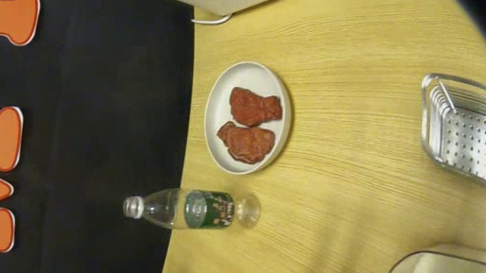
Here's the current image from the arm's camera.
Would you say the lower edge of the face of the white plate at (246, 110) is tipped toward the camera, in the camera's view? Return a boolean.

True

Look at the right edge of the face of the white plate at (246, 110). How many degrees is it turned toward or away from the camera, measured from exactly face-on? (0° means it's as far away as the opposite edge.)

43 deg toward.

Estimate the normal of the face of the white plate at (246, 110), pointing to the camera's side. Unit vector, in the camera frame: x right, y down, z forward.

x=-0.67, y=-0.13, z=-0.73

